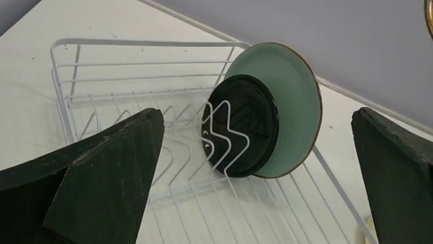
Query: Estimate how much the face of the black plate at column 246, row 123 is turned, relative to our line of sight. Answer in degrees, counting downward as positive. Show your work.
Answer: Normal (right, down, forward): (-0.71, -0.03, -0.70)
Result: -2
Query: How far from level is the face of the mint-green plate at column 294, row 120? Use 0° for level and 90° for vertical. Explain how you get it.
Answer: Normal (right, down, forward): (-0.65, 0.04, -0.76)
Up: (0.38, -0.58, -0.72)
Result: 74°
